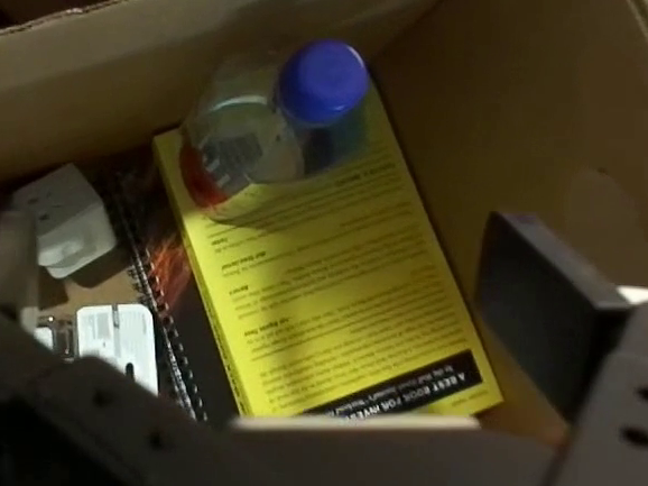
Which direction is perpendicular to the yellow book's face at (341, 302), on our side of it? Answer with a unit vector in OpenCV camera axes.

x=0.29, y=-0.11, z=-0.95

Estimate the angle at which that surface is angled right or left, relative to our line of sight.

18° right

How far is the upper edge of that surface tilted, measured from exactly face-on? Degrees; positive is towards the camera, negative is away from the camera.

-3

